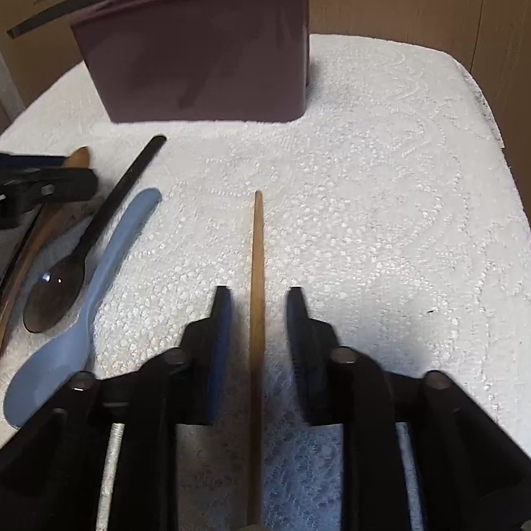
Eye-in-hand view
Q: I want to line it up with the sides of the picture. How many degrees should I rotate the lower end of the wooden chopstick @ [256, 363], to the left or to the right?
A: Turn it to the right by 1°.
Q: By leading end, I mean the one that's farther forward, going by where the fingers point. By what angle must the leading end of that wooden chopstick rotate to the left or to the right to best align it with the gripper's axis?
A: Turn it to the left by 1°.
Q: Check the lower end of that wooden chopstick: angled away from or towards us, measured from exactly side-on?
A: Towards us.
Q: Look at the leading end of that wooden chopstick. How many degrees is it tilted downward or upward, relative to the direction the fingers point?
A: Upward by 35°.
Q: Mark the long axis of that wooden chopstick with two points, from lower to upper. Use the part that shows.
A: [254, 530] and [258, 190]
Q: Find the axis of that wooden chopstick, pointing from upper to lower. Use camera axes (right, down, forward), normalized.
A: x=0.01, y=0.86, z=-0.52
